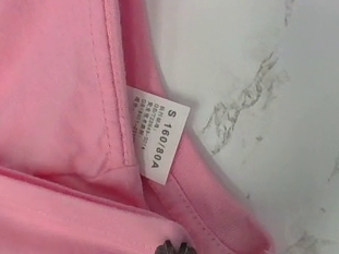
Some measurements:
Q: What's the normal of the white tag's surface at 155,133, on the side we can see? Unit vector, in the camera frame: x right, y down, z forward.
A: (-0.33, -0.08, -0.94)
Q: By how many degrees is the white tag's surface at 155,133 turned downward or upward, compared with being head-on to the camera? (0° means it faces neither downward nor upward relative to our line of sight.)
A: 4 degrees up
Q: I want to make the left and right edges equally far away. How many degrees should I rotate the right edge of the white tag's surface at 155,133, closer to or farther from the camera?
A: turn it 21 degrees farther from the camera
